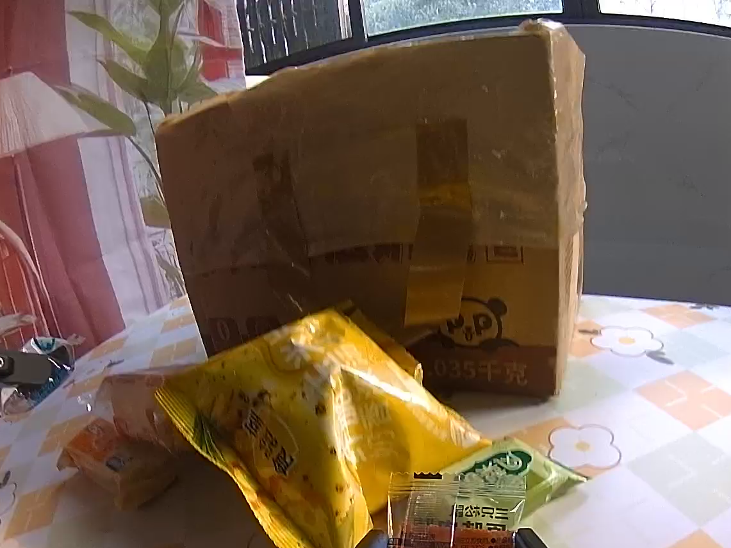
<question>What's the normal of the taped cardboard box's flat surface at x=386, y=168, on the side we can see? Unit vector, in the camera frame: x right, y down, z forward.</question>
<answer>x=-0.44, y=0.30, z=-0.85</answer>
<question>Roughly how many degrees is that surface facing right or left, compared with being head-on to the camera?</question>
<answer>24 degrees left</answer>
